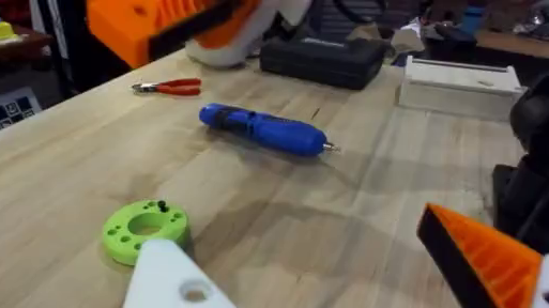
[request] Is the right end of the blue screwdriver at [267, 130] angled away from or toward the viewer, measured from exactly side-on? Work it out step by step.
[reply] Ends: right [335, 150]; left [199, 110]
Axis, left to right (right, down, forward): [0.86, 0.28, -0.43]
Result: Toward.
